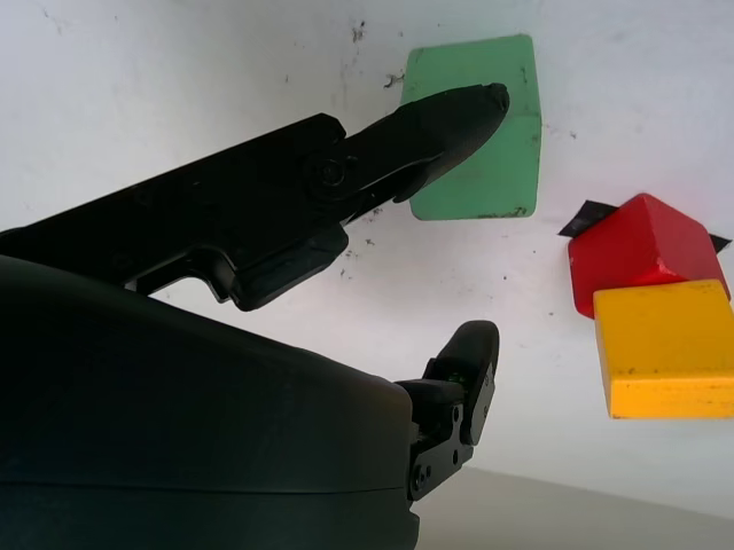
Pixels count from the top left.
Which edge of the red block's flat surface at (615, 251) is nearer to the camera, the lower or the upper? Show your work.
Normal (right, down, forward): x=-0.88, y=-0.39, z=-0.26
Result: the lower edge
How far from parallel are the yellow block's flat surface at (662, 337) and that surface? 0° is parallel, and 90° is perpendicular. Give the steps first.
Normal (right, down, forward): x=-0.36, y=-0.54, z=-0.76
Other normal: x=-0.88, y=-0.39, z=-0.26
Result: 43°
